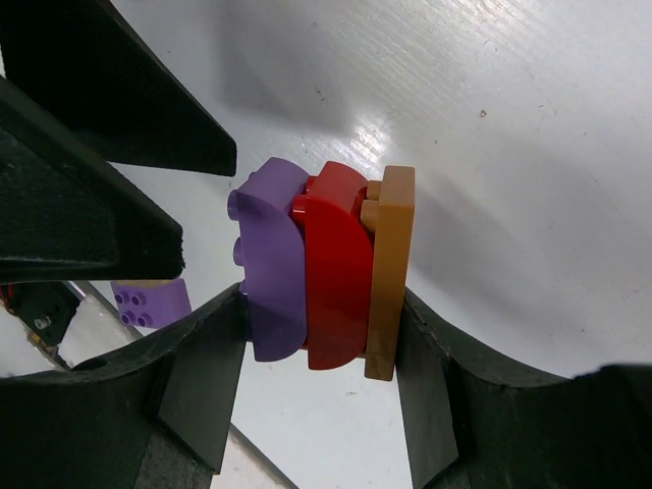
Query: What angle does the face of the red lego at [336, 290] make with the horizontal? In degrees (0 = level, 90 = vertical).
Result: 15°
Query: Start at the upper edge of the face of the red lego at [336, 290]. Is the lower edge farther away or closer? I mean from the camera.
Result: farther away
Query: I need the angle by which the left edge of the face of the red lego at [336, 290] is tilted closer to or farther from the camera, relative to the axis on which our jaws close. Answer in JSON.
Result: {"direction": "farther", "degrees": 9}
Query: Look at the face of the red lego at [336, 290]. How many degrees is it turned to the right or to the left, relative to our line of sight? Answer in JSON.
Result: {"direction": "left", "degrees": 11}
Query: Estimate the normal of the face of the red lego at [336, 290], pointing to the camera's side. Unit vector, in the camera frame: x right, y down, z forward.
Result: [-0.19, 0.47, -0.86]
